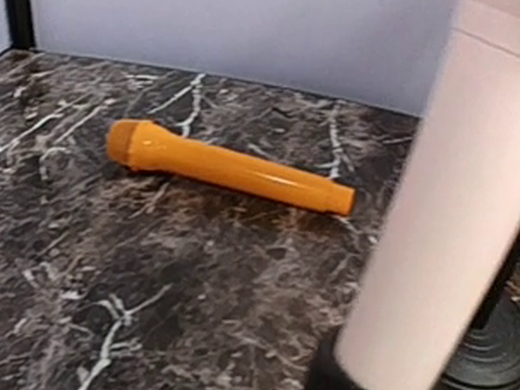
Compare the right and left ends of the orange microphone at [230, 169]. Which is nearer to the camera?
the right end
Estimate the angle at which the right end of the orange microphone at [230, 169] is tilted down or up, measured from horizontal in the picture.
down by 15 degrees
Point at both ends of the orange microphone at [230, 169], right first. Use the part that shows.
[353, 203] and [107, 138]
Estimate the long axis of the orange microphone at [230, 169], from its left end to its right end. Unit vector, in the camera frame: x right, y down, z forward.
(0.96, 0.26, -0.12)
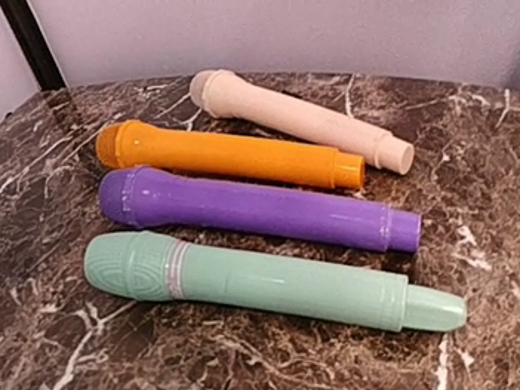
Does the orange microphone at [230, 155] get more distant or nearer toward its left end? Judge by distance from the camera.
more distant
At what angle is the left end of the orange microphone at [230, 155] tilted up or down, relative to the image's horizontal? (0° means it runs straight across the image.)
up by 7 degrees
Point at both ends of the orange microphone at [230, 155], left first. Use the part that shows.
[96, 143] and [363, 176]
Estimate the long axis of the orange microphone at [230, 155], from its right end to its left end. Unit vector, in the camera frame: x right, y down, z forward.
(-0.94, -0.15, 0.31)
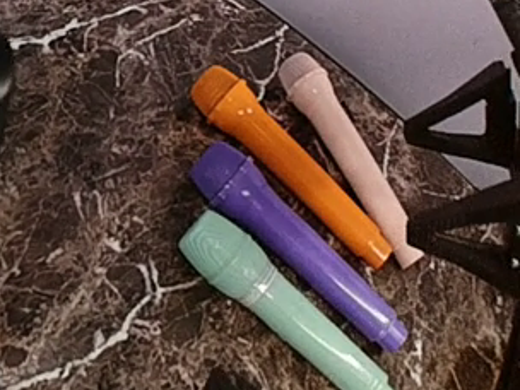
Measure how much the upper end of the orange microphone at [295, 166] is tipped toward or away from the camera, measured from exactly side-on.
toward the camera by 7 degrees
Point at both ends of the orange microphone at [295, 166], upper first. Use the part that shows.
[201, 76] and [384, 261]
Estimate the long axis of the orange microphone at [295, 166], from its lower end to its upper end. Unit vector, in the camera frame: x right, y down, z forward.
(-0.71, -0.69, -0.10)
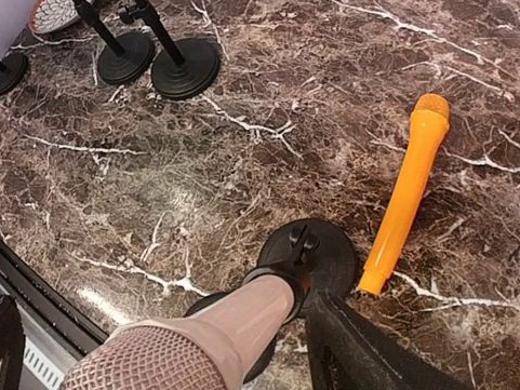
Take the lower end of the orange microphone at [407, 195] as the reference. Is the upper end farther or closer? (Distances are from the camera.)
farther
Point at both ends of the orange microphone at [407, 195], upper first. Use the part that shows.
[437, 95] and [366, 291]
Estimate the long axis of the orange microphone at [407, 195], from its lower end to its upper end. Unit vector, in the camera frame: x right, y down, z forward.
(0.44, -0.89, 0.11)
